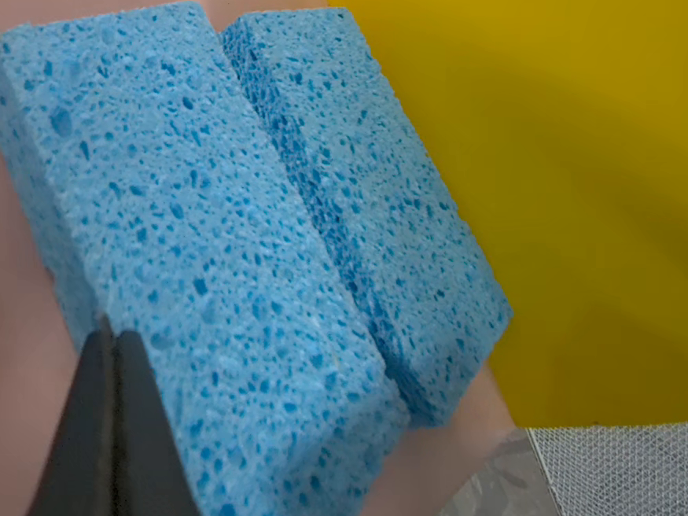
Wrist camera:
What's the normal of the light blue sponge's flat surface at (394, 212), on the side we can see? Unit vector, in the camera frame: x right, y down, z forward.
[0.80, -0.26, -0.54]
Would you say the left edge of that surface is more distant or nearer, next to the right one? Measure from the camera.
Nearer.
